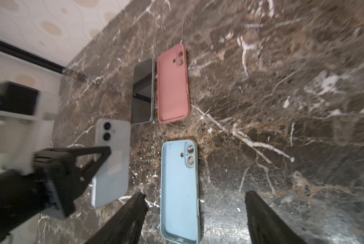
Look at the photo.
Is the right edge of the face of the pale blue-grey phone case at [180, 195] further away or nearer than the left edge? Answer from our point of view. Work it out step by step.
Normal (right, down, forward): (-0.57, -0.18, -0.80)
Result: nearer

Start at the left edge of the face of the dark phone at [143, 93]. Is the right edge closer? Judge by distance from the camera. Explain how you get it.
Normal (right, down, forward): (-0.58, -0.16, -0.80)
Result: yes

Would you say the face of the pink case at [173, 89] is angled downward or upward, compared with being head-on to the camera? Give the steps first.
Normal (right, down, forward): (-0.57, -0.17, -0.80)
Result: up

